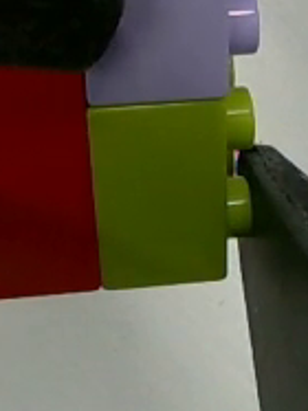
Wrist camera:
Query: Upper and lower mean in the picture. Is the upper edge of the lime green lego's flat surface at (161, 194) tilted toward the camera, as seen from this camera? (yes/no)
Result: yes
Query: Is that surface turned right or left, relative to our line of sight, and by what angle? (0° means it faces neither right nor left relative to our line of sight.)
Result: right by 8 deg
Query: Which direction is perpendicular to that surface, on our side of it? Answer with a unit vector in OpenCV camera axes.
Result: [0.10, 0.60, -0.80]
